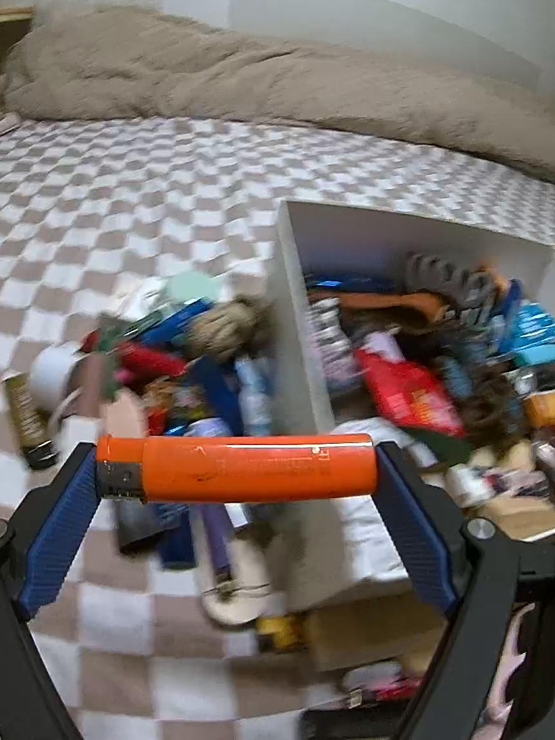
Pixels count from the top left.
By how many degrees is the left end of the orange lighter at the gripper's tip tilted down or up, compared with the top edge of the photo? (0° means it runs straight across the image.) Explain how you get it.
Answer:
Ends: left column 92, row 466; right column 378, row 465
Result: 0°.
